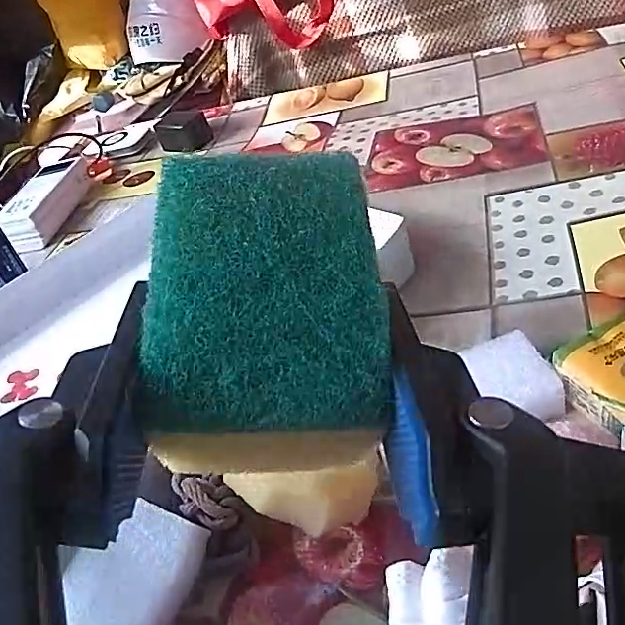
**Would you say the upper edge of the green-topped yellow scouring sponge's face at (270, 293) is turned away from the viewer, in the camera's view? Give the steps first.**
Normal (right, down, forward): [0.06, -0.43, -0.90]
Result: Yes.

